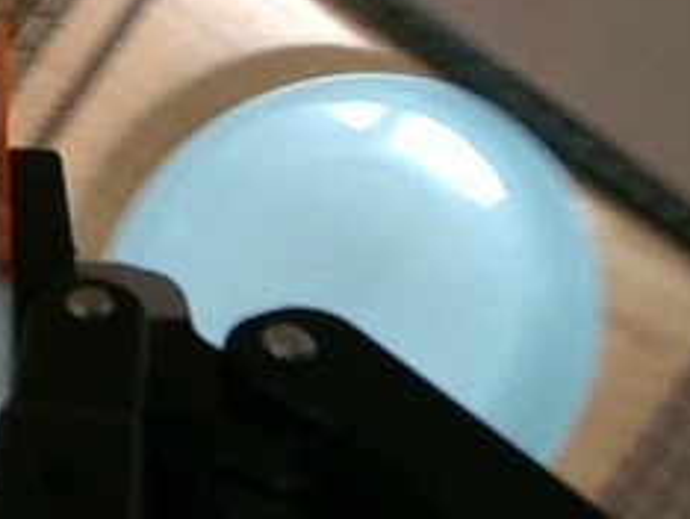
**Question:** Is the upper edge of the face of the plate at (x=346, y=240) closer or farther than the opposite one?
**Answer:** closer

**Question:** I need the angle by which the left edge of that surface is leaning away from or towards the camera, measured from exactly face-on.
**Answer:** towards by 25 degrees

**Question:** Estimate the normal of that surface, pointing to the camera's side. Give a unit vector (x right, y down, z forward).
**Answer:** [0.37, 0.43, -0.82]

